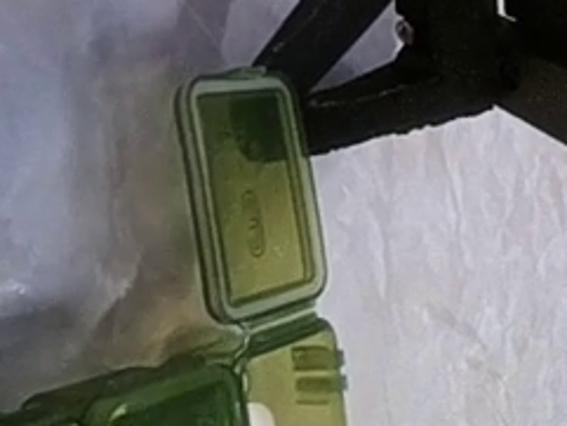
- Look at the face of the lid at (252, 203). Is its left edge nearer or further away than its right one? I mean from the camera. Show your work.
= Normal (right, down, forward): (0.72, -0.14, -0.68)
Result: Nearer.
